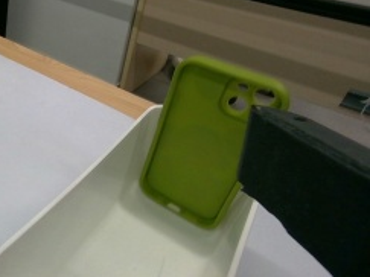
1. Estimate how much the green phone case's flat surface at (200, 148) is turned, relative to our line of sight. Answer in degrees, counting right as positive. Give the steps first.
Normal (right, down, forward): (-0.30, 0.51, -0.80)
Result: -19
